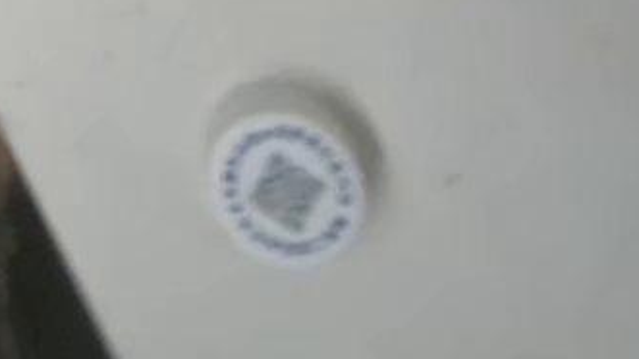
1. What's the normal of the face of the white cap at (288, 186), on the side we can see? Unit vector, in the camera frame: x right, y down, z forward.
[0.09, 0.47, -0.88]
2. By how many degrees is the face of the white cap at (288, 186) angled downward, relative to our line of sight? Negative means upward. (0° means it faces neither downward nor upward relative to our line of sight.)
28
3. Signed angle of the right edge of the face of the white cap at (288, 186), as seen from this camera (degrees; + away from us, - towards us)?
4
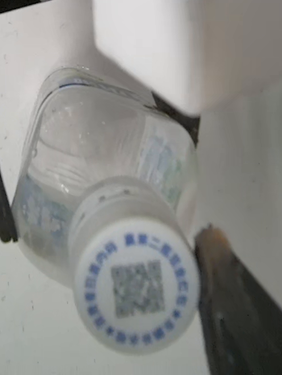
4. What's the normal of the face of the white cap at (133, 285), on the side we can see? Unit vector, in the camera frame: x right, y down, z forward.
[0.18, 0.43, -0.88]
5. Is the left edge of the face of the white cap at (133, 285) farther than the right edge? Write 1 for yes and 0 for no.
0
